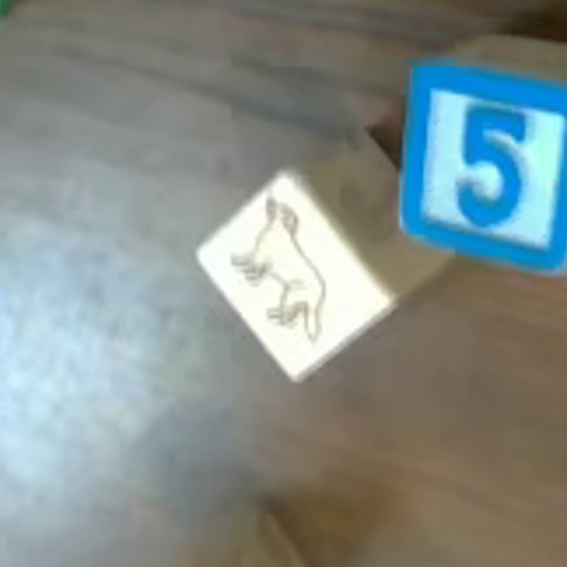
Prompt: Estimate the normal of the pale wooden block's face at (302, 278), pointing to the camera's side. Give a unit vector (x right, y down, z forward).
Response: x=-0.52, y=0.33, z=-0.79

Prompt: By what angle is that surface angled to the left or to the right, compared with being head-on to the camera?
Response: left by 32 degrees

